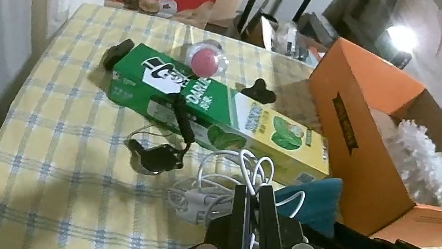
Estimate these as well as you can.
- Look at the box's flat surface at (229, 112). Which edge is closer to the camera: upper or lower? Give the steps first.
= Normal (right, down, forward): x=0.36, y=-0.64, z=-0.68
Result: Lower
